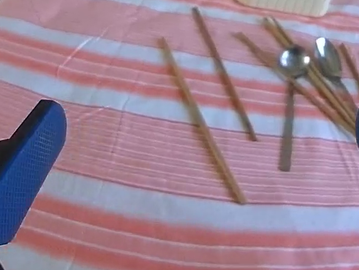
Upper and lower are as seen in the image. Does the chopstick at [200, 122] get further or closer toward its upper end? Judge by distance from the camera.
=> further
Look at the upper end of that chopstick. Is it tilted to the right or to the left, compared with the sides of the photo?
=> left
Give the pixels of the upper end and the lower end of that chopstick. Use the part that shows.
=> [160, 38] and [243, 204]
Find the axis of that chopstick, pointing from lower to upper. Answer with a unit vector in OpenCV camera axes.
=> [-0.33, -0.79, 0.51]
